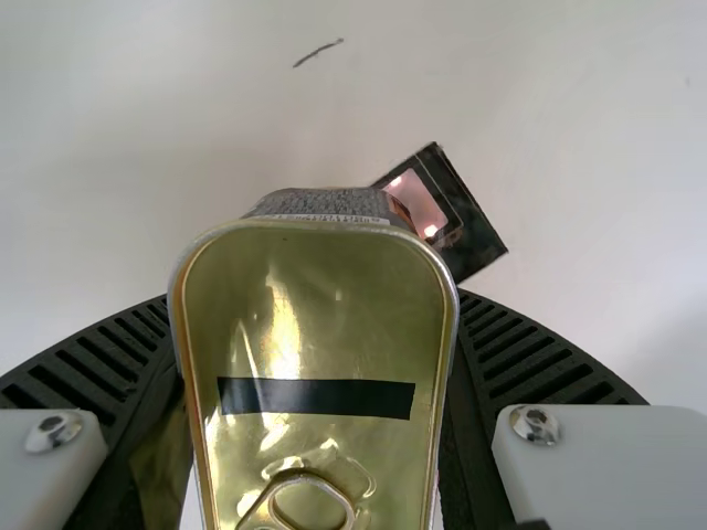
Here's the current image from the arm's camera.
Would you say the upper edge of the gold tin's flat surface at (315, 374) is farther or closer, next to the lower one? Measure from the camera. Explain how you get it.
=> Normal (right, down, forward): (0.01, 0.27, -0.96)
Result: Closer
